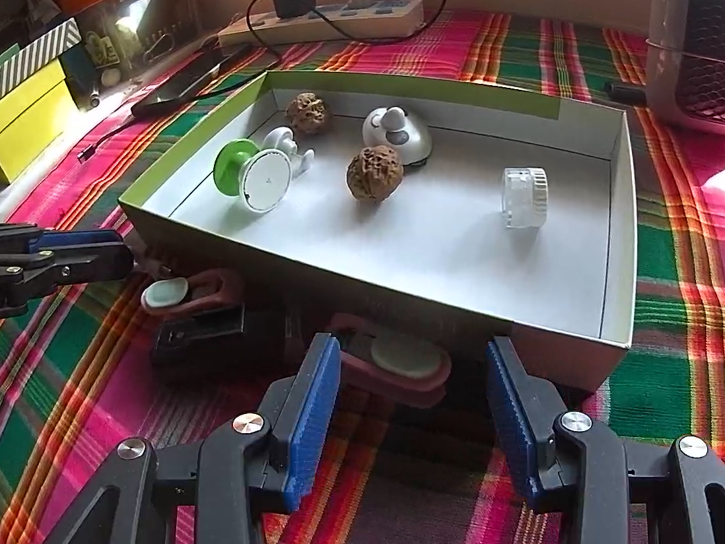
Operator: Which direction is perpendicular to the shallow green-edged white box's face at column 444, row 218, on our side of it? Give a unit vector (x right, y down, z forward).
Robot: x=-0.17, y=-0.60, z=-0.78
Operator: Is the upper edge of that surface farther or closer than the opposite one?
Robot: farther
